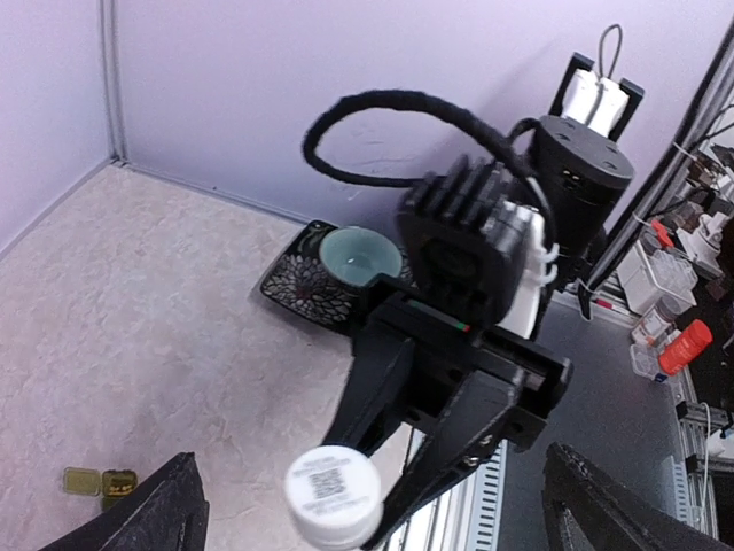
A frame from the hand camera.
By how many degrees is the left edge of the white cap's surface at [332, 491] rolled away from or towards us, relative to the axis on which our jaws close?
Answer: Towards us by 4 degrees
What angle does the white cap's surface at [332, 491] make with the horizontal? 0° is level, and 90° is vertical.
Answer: 9 degrees
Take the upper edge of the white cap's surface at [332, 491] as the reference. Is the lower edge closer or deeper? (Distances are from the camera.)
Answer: Closer
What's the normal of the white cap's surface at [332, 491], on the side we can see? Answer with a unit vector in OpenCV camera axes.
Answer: x=0.05, y=-0.69, z=-0.72
